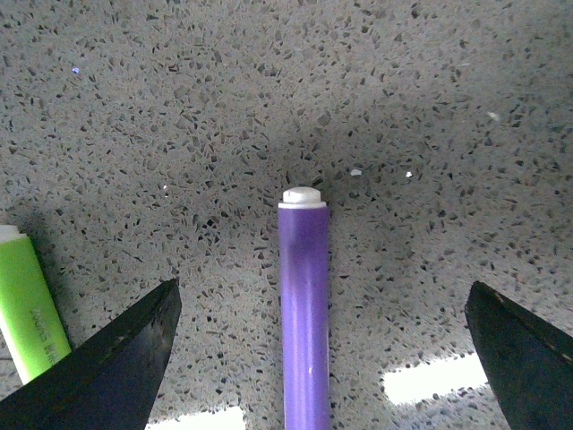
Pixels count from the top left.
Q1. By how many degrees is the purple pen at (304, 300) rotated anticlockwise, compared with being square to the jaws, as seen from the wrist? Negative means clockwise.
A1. 3

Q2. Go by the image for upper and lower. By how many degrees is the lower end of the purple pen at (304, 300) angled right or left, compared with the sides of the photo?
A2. right by 1 degree

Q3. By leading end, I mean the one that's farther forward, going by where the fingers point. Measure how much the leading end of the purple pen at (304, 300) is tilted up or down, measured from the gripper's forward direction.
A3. up by 71 degrees

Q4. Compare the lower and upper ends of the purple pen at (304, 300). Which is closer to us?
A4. the upper end

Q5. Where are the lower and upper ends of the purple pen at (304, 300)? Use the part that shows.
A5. (305, 429) and (303, 187)

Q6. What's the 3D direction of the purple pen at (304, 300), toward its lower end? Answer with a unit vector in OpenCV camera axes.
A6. x=0.02, y=0.99, z=0.17

